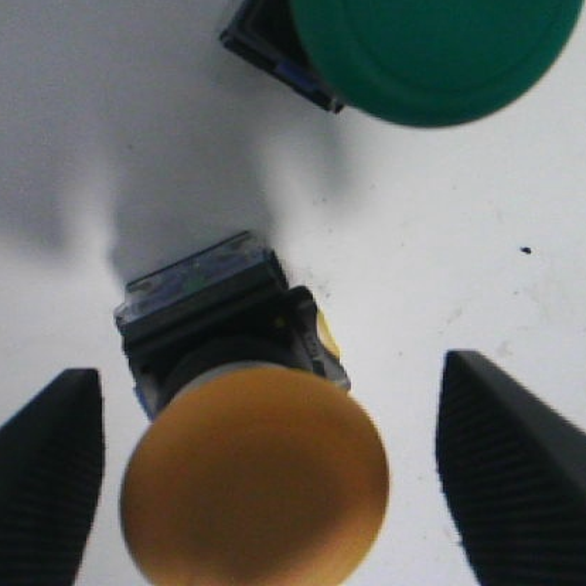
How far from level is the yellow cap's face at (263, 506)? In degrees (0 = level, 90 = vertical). 8 degrees
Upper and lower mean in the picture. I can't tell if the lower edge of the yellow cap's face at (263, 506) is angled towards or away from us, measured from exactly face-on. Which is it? away
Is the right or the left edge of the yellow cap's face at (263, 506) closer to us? left
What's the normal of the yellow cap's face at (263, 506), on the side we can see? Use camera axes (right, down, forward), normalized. (0.17, 0.21, -0.96)
